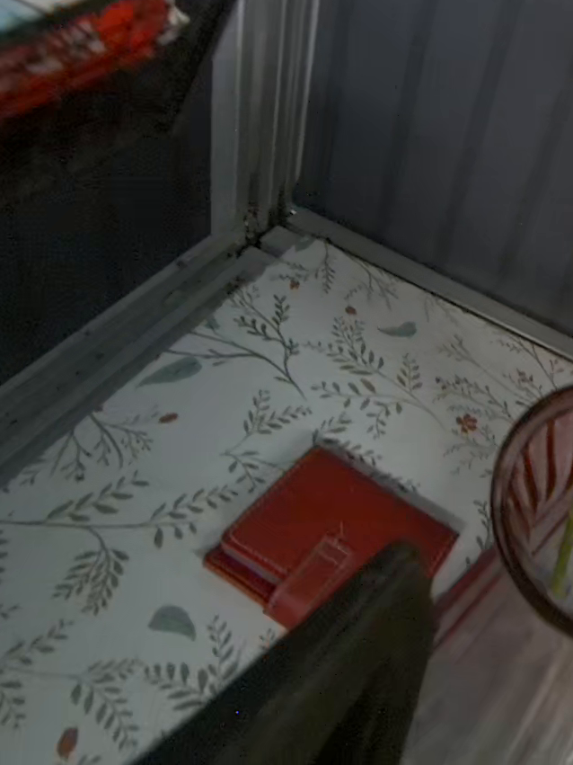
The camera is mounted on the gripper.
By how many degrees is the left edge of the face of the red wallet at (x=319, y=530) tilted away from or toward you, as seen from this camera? toward me by 5°
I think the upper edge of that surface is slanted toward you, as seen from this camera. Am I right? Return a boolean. false
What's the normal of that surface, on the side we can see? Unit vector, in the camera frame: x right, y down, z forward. x=0.07, y=-0.62, z=-0.78
